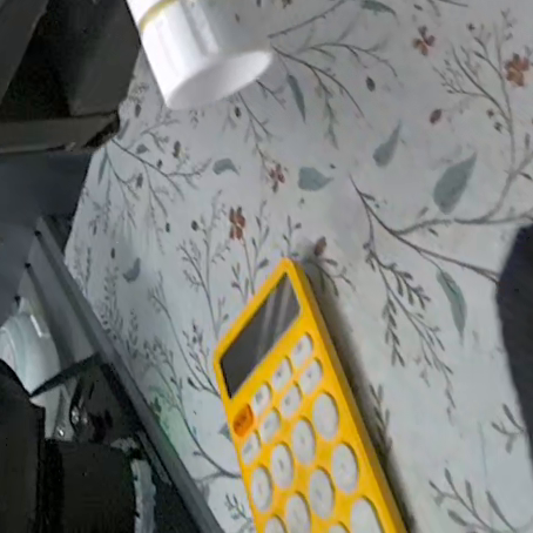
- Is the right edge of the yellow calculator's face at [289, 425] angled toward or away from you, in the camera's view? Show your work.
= Normal (right, down, forward): [-0.79, -0.09, -0.60]
Result: toward
